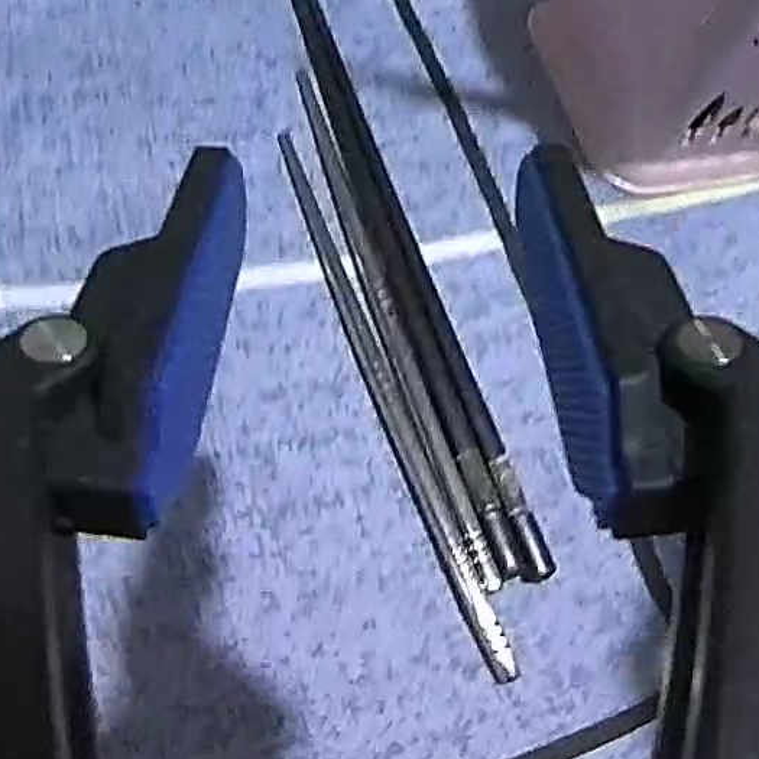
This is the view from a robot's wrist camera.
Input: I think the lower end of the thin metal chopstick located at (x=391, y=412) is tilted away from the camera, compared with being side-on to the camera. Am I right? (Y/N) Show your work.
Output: Ends: lower (x=510, y=681); upper (x=282, y=133)
Axis, upper to lower (right, down, forward): [0.35, 0.89, -0.29]
Result: N
